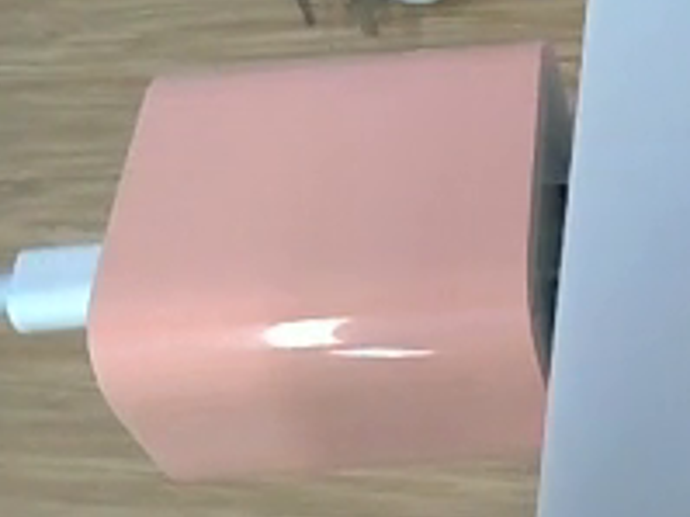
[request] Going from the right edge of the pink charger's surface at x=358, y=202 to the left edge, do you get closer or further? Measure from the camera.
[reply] Further.
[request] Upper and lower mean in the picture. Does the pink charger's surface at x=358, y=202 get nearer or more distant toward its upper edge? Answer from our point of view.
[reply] More distant.
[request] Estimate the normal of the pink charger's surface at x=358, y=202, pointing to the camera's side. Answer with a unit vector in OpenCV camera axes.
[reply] [-0.31, -0.61, -0.72]
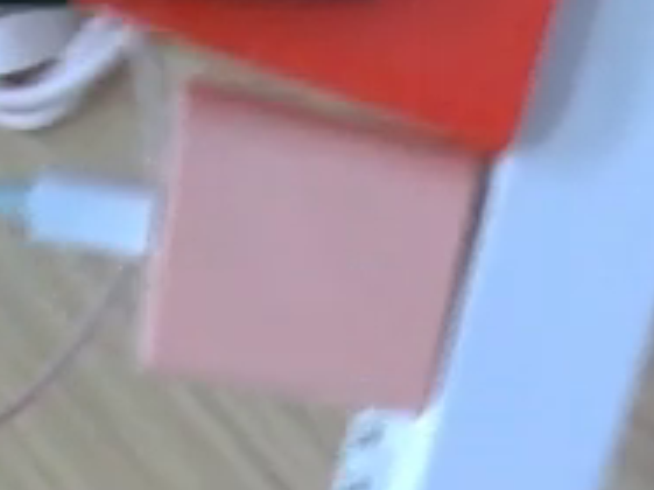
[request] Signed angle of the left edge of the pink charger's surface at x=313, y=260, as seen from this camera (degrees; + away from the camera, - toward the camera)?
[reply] -6
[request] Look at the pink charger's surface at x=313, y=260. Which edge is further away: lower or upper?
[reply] The lower edge.
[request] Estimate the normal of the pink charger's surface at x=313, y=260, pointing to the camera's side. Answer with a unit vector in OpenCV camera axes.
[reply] [0.11, 0.19, -0.97]
